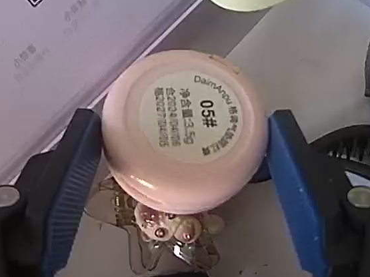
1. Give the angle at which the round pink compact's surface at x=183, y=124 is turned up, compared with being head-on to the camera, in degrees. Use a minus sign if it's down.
17
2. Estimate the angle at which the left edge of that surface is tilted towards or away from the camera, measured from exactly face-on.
towards by 7 degrees
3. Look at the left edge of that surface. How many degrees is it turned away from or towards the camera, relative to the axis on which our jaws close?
towards by 6 degrees
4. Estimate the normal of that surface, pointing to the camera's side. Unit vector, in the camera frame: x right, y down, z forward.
(0.12, -0.25, -0.96)
